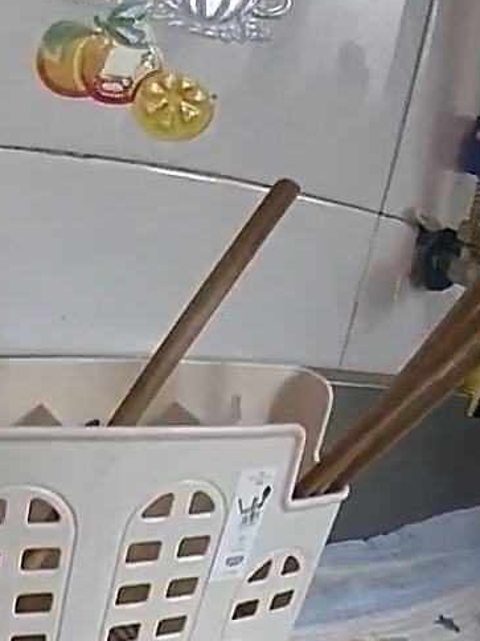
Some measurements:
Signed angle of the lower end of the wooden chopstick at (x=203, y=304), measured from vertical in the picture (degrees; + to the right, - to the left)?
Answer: -35
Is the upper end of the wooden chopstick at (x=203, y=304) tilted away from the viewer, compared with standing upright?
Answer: yes
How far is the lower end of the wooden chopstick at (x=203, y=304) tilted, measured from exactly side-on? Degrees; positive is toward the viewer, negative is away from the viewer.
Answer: -3
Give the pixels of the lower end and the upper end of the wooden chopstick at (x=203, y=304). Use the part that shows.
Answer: (x=117, y=430) and (x=292, y=181)
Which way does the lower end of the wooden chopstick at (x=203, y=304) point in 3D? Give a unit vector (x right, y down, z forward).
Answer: x=-0.57, y=0.82, z=0.04
